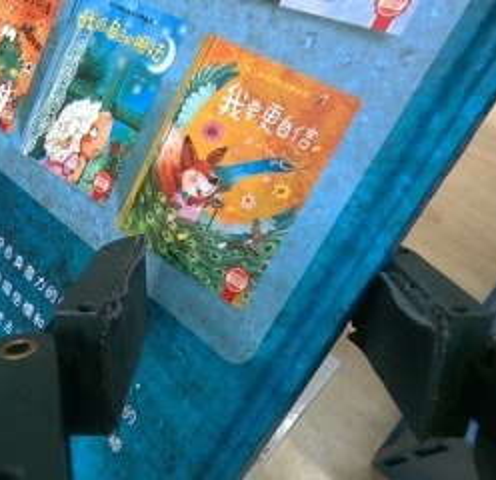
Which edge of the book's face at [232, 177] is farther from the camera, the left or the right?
left
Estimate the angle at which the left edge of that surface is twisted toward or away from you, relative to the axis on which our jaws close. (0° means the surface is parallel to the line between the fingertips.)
28° away
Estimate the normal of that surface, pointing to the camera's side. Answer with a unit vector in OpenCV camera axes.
(-0.40, 0.00, -0.92)
